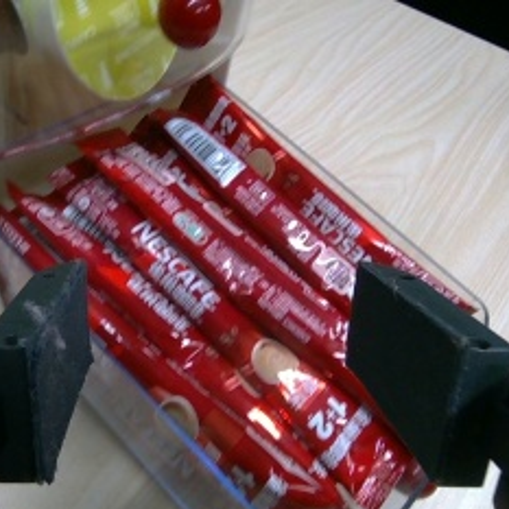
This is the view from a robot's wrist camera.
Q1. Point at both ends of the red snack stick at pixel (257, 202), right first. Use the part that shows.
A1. (359, 301) and (157, 105)

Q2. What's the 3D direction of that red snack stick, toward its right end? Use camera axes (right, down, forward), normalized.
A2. x=0.71, y=0.71, z=-0.03

